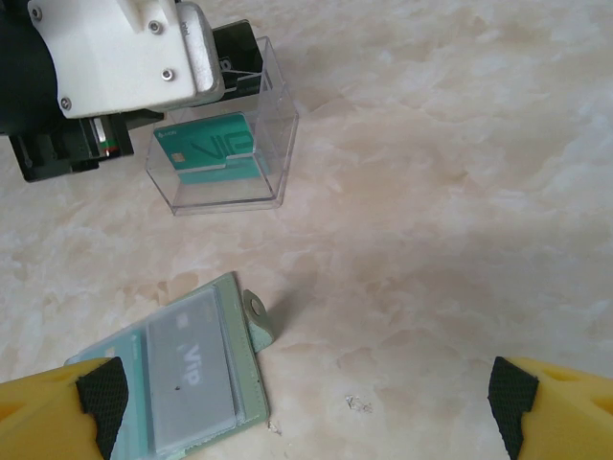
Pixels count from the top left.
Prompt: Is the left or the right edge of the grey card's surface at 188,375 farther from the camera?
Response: the left edge

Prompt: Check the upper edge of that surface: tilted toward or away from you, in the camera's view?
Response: away

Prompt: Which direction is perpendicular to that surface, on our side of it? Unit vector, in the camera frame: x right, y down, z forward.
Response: x=-0.34, y=-0.46, z=-0.82

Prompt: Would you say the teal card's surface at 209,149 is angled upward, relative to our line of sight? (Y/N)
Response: N

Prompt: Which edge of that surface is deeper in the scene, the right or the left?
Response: the left edge

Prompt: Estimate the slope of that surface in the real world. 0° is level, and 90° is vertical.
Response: 69 degrees

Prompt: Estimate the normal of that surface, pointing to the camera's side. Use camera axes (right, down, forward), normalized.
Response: x=-0.25, y=0.68, z=-0.69

